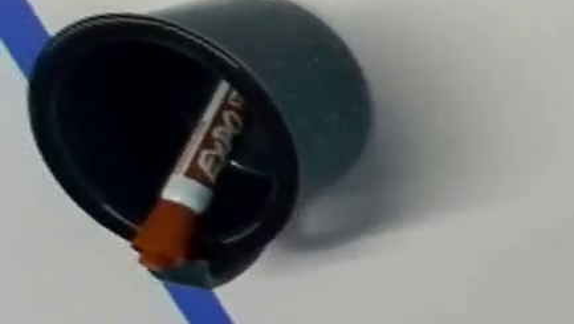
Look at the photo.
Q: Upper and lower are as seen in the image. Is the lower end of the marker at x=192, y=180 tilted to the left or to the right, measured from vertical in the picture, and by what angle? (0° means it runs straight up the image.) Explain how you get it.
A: Ends: lower x=147, y=274; upper x=236, y=88
Result: 25° left
